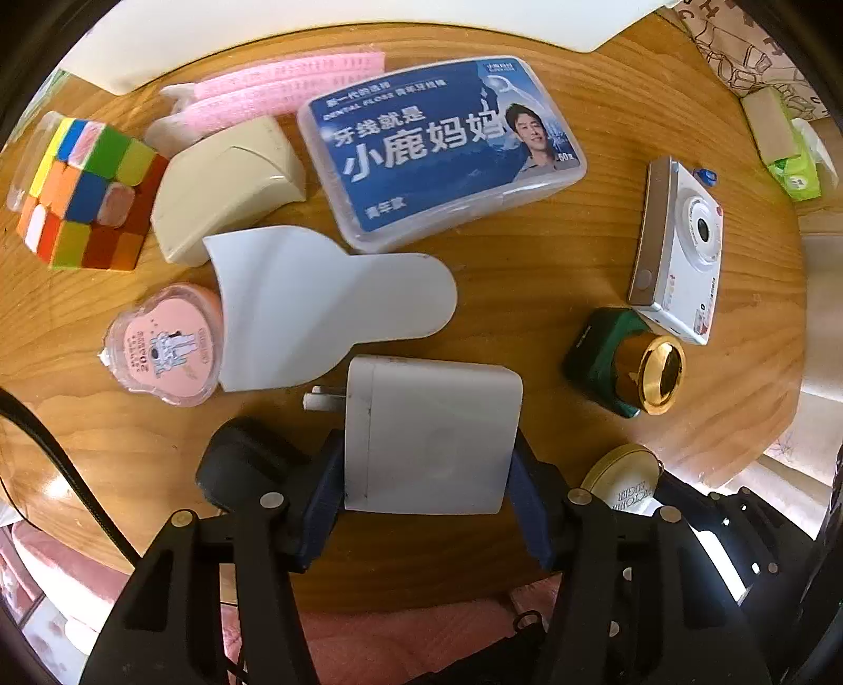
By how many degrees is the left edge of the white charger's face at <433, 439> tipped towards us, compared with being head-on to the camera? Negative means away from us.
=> 6
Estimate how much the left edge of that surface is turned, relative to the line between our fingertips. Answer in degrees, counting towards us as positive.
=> 3
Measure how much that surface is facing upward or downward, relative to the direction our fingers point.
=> Upward by 16 degrees.
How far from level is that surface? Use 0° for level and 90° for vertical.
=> 10 degrees.
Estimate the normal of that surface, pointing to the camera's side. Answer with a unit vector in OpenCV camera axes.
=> [0.07, -0.04, -1.00]
